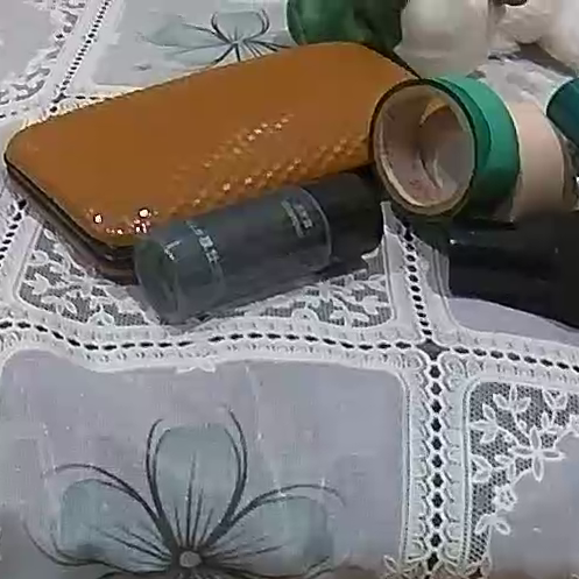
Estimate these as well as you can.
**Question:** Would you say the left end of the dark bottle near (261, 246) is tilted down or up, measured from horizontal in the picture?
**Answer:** Down

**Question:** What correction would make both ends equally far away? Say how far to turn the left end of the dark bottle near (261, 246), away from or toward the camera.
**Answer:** Turn it 26 degrees away from the camera

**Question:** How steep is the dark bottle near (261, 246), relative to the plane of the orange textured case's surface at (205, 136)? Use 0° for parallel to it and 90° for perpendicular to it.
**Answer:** 2 degrees

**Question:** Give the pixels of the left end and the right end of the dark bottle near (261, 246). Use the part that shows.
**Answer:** (141, 290) and (382, 208)

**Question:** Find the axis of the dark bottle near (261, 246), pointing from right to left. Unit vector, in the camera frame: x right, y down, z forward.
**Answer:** x=-0.84, y=0.32, z=-0.44

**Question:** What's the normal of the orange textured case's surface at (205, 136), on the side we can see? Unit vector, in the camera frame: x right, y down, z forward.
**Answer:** x=0.12, y=-0.72, z=-0.69

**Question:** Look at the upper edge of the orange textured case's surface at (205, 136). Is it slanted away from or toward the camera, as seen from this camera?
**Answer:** Away from the camera

